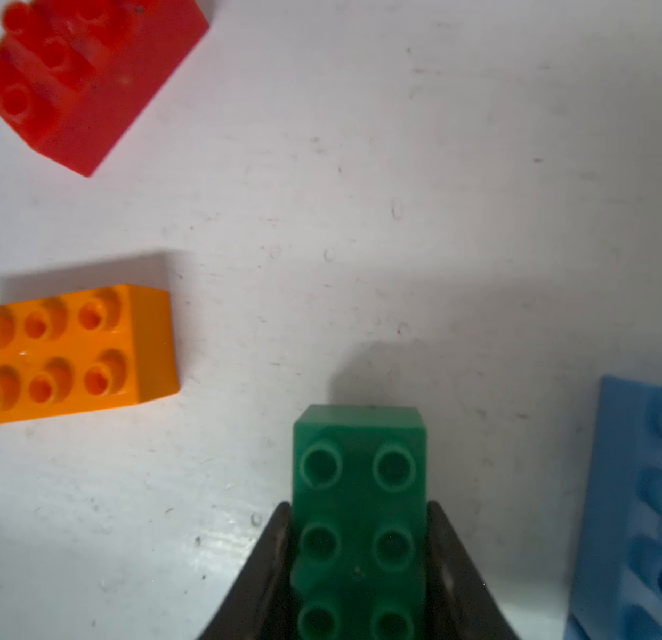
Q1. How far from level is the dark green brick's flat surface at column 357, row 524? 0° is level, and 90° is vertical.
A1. 5 degrees

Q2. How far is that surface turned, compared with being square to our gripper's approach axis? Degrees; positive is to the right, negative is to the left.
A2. 0

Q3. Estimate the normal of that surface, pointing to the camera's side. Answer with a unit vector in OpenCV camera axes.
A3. (-0.08, -0.09, -0.99)

